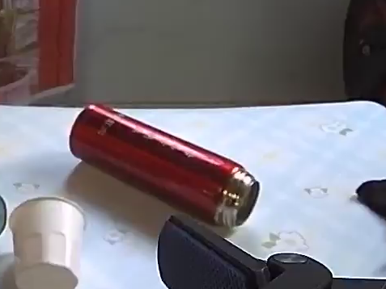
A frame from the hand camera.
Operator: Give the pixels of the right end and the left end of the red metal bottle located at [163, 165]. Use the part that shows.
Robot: [252, 208] and [74, 123]
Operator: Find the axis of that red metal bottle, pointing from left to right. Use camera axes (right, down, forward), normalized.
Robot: x=0.83, y=0.36, z=-0.42
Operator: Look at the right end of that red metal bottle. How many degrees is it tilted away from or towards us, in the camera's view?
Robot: towards us by 27 degrees
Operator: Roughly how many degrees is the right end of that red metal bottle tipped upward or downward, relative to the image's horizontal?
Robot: downward by 25 degrees
